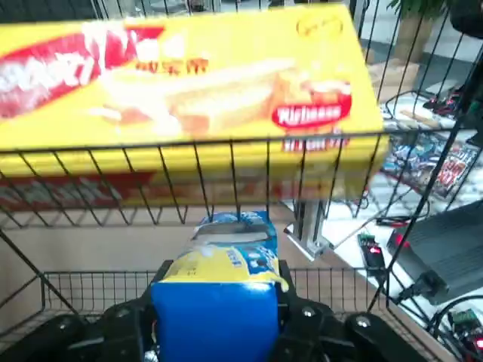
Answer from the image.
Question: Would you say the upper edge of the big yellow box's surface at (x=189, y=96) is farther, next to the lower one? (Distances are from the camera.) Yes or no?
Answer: Yes

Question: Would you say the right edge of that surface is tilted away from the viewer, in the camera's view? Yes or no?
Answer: No

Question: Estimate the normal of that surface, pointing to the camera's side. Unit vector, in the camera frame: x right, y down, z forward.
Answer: (-0.09, -0.48, -0.87)

